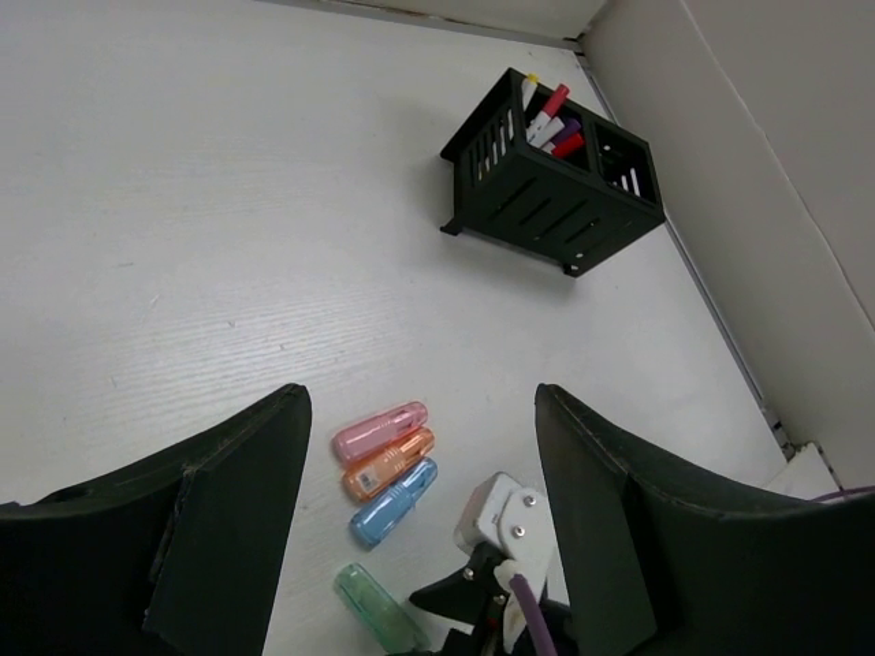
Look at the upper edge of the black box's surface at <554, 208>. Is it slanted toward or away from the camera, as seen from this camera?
toward
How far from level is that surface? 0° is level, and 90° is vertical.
89 degrees
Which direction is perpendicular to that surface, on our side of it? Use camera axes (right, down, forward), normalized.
x=-0.02, y=0.91, z=-0.42
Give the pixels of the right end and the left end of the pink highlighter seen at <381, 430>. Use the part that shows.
<426, 408> and <336, 451>
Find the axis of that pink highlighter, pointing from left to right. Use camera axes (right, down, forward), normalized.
x=0.72, y=-0.26, z=0.64
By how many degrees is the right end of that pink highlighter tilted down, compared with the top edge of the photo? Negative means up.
-26
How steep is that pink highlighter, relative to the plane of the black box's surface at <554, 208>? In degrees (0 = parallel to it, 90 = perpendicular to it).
31 degrees
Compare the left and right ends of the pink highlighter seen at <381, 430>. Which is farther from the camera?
right
